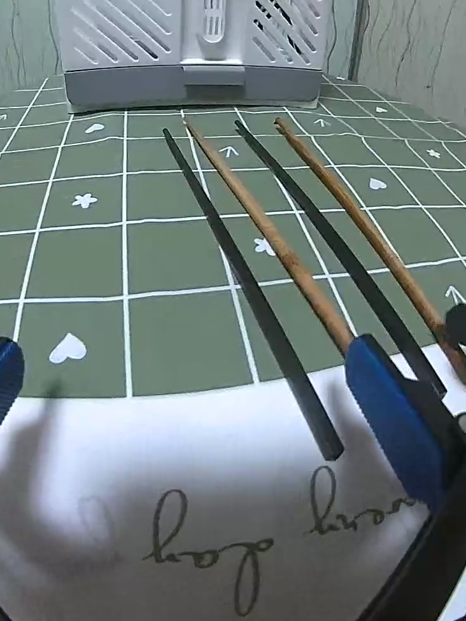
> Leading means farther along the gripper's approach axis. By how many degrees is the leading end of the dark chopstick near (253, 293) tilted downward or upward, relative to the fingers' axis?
26 degrees up
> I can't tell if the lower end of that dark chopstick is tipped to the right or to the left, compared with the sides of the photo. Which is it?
right
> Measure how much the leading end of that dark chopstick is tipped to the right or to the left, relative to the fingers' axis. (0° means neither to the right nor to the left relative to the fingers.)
17 degrees left
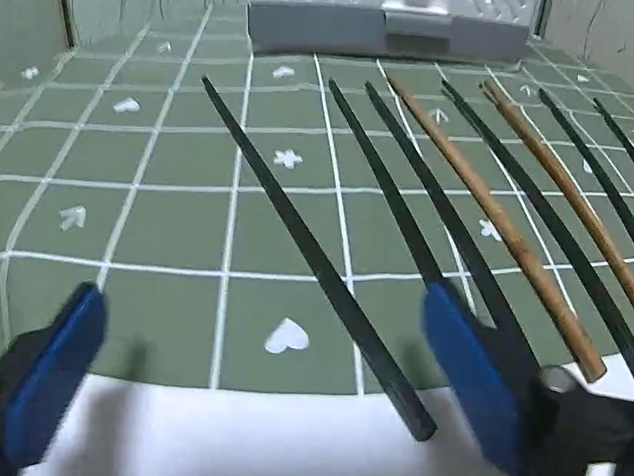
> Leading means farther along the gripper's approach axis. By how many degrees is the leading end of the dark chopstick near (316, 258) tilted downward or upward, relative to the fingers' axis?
23 degrees up
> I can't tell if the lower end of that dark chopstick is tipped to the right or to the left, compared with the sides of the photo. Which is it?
right
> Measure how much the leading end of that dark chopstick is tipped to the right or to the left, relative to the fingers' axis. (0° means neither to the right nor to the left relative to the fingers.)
23 degrees left
